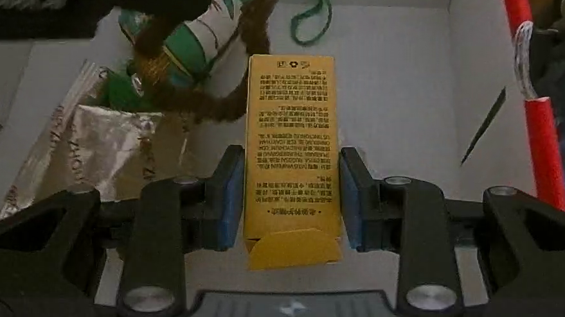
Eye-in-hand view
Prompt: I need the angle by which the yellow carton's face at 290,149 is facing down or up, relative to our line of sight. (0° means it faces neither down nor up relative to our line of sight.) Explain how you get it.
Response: Normal (right, down, forward): [0.01, -0.37, -0.93]
Result: 23 degrees up

